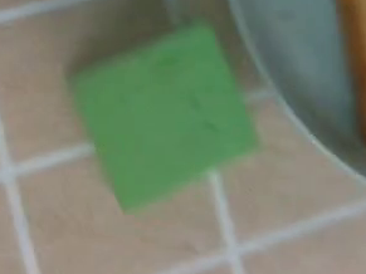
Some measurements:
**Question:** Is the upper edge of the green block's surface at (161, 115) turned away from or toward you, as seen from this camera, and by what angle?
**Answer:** 7° toward

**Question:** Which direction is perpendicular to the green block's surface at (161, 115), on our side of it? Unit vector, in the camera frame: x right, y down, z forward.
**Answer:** [0.11, 0.14, -0.98]

